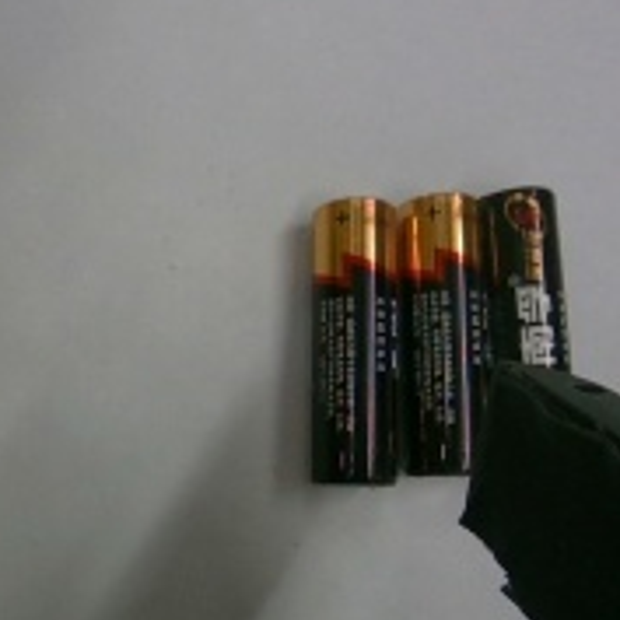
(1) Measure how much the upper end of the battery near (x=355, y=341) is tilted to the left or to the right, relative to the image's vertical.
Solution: 0 degrees
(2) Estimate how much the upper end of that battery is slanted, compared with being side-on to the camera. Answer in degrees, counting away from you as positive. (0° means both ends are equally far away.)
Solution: 10
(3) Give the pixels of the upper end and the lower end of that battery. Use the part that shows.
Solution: (x=355, y=197) and (x=354, y=483)
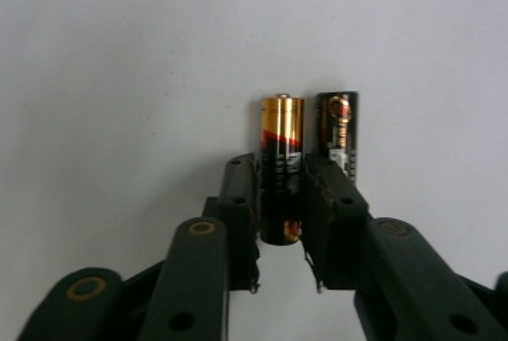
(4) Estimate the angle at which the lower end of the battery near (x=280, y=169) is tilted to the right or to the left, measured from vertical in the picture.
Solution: 1 degree to the left
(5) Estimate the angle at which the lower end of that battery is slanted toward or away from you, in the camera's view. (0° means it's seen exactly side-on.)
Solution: 11 degrees away from me
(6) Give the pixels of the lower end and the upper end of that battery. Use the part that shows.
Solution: (x=279, y=245) and (x=282, y=94)
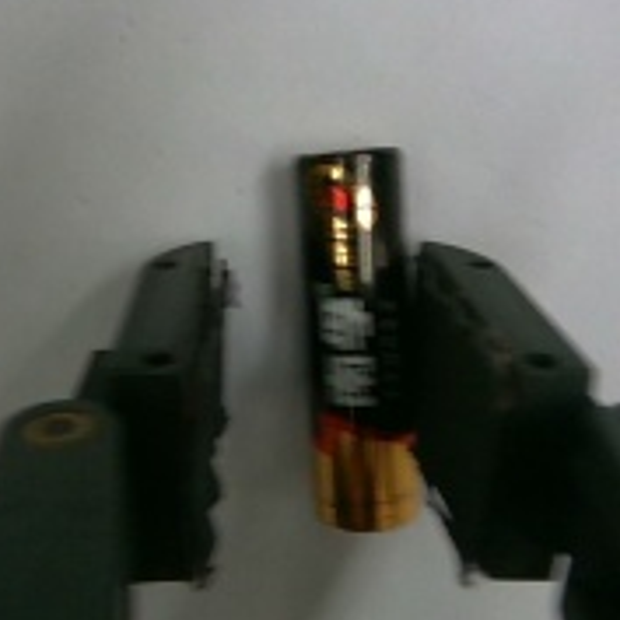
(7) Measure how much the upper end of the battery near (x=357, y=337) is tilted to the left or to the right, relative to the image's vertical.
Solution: 1 degree to the left
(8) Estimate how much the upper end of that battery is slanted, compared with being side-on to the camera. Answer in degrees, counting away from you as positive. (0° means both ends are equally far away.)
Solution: -9
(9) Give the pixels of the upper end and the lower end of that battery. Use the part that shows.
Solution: (x=353, y=151) and (x=361, y=530)
